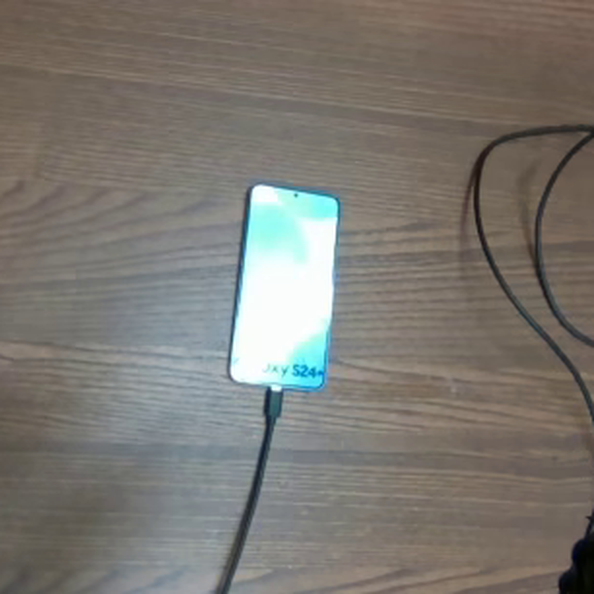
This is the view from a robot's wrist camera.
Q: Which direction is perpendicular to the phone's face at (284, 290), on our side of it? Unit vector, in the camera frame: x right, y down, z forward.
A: x=0.27, y=-0.18, z=-0.95
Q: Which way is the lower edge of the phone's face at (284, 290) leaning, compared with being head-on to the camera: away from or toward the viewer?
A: toward the viewer
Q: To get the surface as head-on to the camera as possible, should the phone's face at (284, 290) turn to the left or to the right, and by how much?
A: turn it 15 degrees to the left
